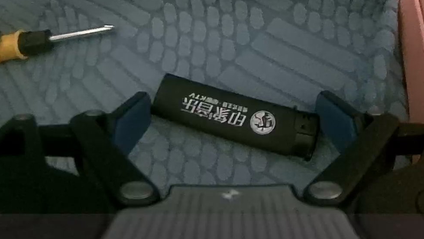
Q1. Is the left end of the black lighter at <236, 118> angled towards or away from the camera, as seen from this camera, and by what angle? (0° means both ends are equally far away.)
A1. Away from the camera by 6 deg

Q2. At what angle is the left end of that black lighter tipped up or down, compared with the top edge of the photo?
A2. Up by 16 deg

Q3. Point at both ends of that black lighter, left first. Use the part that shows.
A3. <156, 92> and <317, 140>

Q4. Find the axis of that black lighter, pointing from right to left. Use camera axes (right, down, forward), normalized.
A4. x=-0.94, y=-0.30, z=0.16

